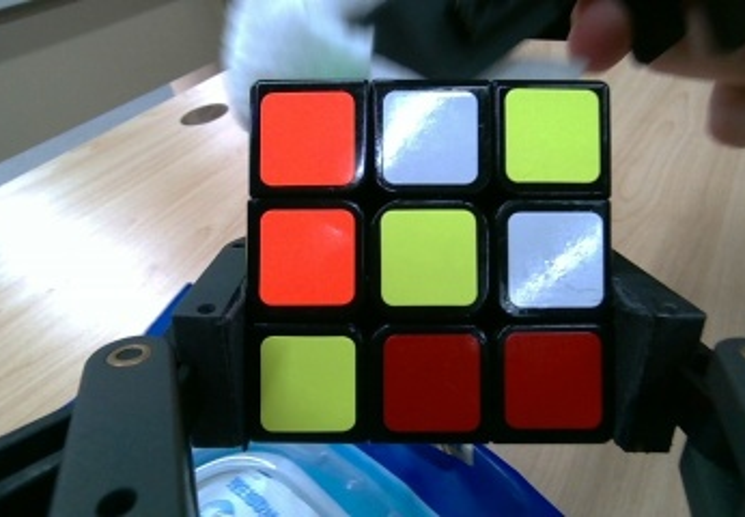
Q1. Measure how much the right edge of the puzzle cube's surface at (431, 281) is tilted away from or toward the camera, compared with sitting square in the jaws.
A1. Toward the camera by 2°.

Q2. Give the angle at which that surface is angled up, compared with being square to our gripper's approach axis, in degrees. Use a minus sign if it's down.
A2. 19

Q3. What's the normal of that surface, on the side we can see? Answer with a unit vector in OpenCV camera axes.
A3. x=-0.02, y=-0.03, z=-1.00

